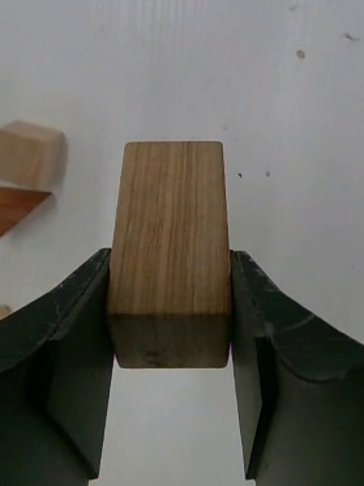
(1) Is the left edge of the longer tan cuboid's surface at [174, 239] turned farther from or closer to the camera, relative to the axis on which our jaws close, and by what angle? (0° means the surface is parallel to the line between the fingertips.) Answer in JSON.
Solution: {"direction": "farther", "degrees": 1}
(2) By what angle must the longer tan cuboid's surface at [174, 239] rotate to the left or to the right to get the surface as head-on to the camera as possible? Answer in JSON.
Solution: {"turn": "right", "degrees": 4}
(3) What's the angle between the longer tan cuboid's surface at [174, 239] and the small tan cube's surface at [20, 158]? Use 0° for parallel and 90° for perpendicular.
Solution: 58°
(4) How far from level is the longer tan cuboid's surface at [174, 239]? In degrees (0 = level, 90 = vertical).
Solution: 60°
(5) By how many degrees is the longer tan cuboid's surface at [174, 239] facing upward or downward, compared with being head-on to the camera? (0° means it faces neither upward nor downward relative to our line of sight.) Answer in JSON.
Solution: {"direction": "up", "degrees": 37}
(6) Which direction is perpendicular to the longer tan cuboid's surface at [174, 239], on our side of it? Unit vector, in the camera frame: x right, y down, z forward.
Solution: [-0.04, -0.60, -0.80]
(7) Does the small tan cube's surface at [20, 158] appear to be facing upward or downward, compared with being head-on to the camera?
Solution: down
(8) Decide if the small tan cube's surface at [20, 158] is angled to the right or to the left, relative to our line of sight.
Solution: left
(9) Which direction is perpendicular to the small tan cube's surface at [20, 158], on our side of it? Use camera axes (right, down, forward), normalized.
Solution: [-0.10, 0.37, -0.93]
